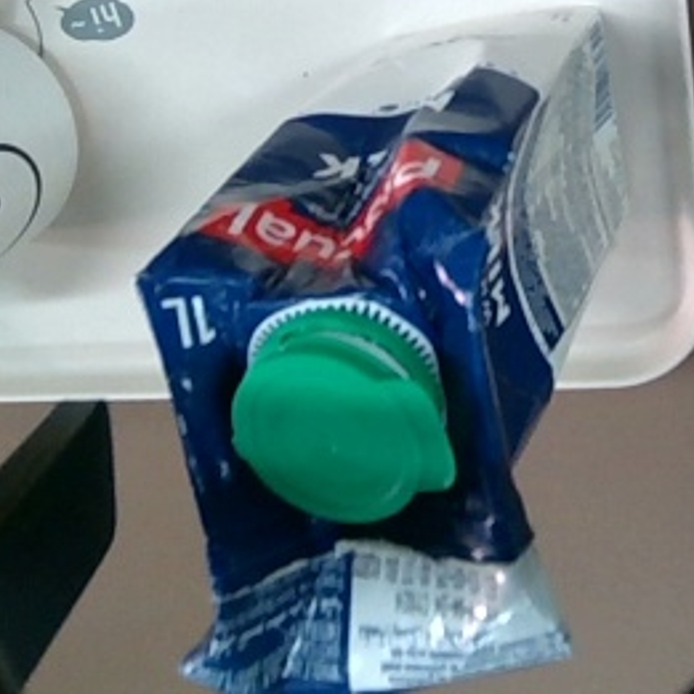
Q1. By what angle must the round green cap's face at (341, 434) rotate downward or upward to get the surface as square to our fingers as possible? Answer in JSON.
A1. {"turn": "up", "degrees": 10}

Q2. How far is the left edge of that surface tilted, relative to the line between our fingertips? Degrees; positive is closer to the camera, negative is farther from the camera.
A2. -14

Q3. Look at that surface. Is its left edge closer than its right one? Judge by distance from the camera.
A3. no

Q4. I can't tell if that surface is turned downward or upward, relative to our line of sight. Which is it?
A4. down

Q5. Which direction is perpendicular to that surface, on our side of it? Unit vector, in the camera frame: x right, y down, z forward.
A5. [-0.35, 0.51, -0.78]

